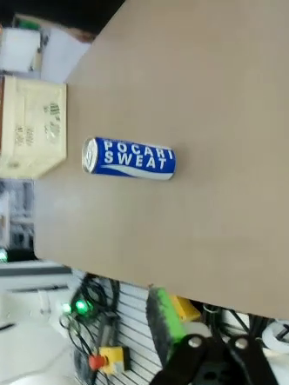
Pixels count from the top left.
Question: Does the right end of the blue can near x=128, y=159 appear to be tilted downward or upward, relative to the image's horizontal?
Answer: down

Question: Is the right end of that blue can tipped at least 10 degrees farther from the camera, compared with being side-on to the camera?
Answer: yes

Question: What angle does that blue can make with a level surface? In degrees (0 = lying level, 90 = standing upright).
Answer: 88 degrees

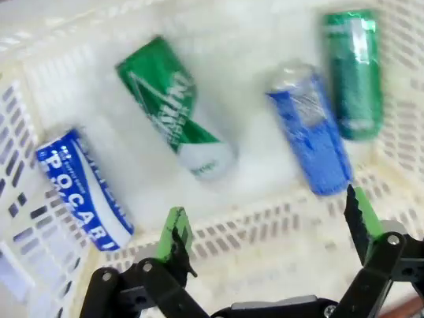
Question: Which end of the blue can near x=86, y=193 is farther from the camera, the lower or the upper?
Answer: lower

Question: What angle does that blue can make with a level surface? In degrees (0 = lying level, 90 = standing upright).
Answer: 1 degree

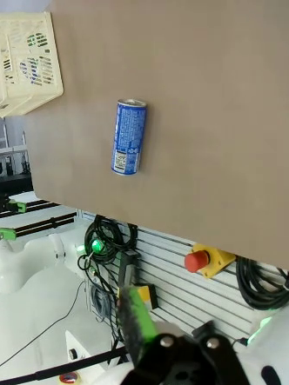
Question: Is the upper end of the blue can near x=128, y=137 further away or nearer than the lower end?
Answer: nearer

